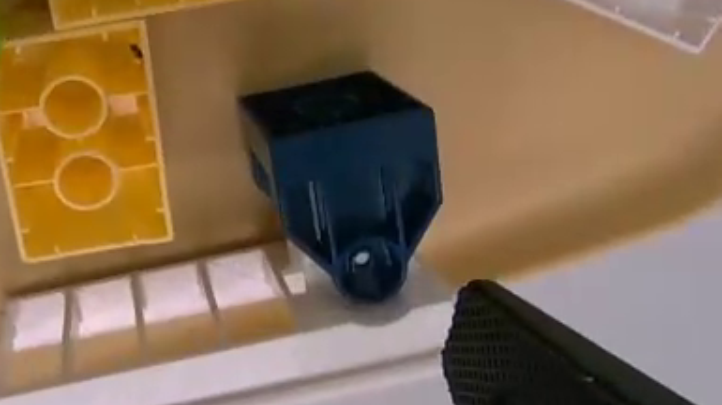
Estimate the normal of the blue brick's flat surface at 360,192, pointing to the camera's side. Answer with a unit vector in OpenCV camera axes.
[0.30, 0.39, -0.87]

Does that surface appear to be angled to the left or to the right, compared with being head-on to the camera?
right

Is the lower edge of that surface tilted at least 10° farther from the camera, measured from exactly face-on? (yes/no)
yes

